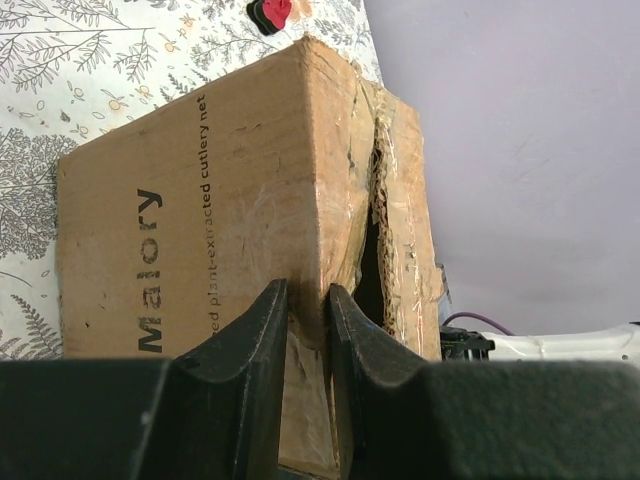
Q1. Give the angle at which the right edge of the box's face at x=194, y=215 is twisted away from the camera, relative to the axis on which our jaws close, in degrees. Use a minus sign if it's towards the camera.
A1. -35

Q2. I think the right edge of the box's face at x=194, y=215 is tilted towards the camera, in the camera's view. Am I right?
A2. Yes.

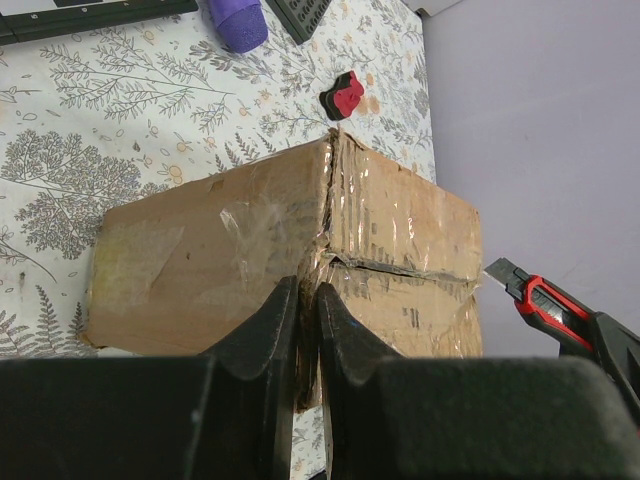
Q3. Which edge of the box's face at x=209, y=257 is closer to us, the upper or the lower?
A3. Lower.

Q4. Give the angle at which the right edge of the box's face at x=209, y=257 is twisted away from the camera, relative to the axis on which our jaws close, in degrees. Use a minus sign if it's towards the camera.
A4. -41

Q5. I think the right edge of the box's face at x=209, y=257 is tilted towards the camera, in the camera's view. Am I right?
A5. Yes.

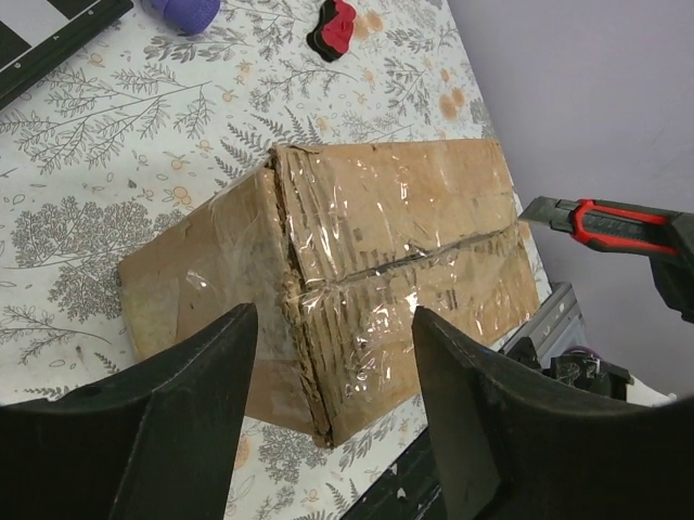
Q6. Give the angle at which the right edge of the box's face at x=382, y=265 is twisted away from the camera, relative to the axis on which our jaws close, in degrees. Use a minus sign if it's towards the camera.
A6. 40

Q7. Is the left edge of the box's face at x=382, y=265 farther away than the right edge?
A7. No.

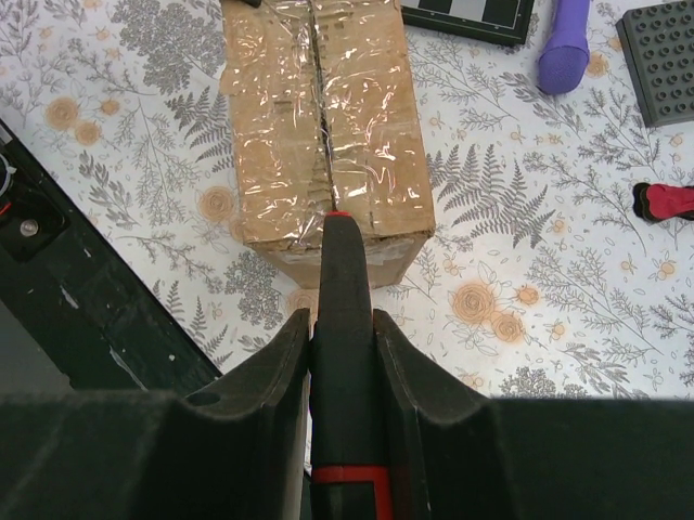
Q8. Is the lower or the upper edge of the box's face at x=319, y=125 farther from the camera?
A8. Upper.

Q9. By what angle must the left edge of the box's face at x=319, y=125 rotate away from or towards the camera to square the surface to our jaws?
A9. Turn it 2 degrees towards the camera.

